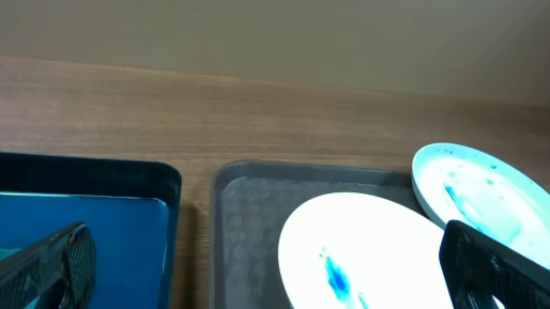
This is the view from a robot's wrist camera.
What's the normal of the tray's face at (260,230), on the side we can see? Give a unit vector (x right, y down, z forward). [0.20, -0.80, -0.57]
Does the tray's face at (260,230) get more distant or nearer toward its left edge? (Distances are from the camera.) nearer
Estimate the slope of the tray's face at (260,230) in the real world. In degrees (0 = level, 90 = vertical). 1°
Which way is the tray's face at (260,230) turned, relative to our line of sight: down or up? up
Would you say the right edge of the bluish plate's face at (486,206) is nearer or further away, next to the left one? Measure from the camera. further away
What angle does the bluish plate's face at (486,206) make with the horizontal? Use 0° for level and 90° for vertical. 7°
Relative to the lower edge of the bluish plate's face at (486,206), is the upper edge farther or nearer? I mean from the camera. farther
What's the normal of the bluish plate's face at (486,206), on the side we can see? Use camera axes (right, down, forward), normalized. [0.22, -0.72, -0.65]
